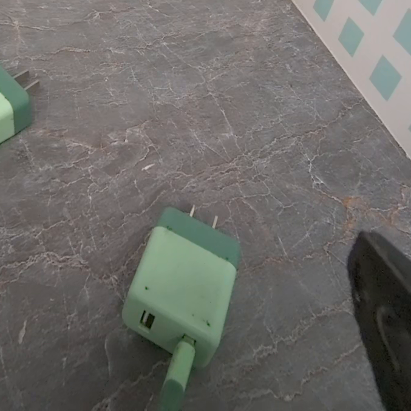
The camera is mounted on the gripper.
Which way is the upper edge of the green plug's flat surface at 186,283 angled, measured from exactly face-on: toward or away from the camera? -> Away.
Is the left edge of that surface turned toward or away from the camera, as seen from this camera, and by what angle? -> Toward by 11°.
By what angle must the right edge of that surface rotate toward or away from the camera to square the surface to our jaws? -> Turn it toward the camera by 7°.
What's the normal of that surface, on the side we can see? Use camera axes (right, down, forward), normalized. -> (0.21, -0.50, -0.84)
